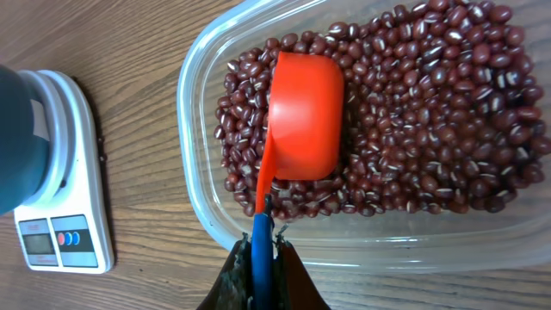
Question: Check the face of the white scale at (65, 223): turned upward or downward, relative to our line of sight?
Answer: Down

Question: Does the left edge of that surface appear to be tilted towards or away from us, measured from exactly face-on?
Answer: Away

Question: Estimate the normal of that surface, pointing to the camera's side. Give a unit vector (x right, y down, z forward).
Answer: [-0.42, 0.10, -0.90]

